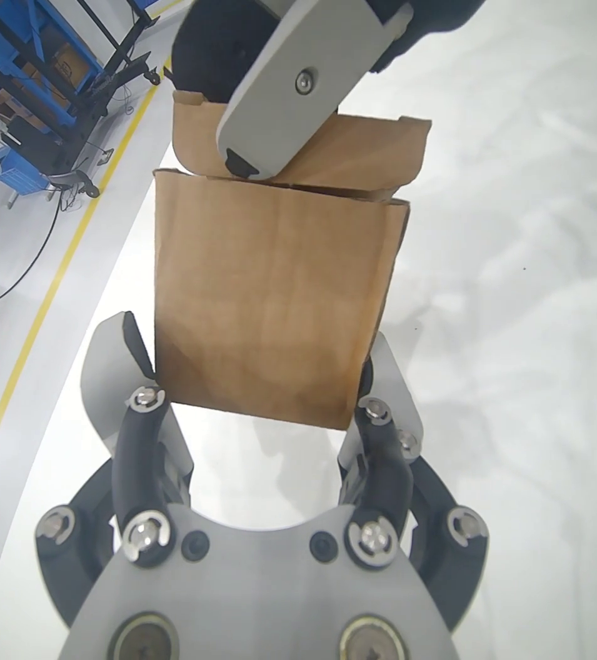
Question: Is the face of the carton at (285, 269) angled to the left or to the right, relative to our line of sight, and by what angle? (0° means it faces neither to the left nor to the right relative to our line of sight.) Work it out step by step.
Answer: Normal (right, down, forward): (-0.02, 0.34, -0.94)
Result: 3° left

